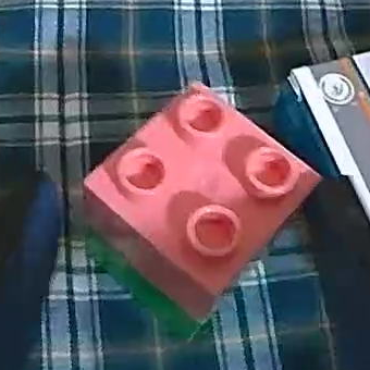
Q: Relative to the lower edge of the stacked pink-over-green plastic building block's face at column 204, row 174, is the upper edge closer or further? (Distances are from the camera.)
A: Further
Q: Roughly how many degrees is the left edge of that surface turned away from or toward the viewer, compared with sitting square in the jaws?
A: 7° toward the viewer
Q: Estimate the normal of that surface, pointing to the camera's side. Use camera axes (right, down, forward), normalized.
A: (0.14, -0.33, -0.93)
